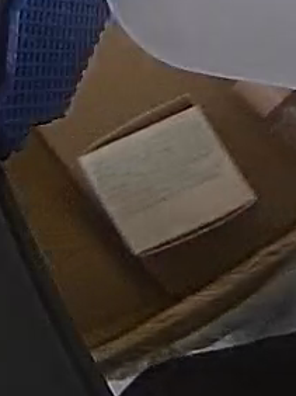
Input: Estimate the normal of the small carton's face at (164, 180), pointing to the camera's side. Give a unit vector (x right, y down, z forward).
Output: [-0.11, 0.01, -0.99]
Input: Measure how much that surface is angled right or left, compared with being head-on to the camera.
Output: 5 degrees left
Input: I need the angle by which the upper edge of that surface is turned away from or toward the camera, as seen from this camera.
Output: 1 degree away
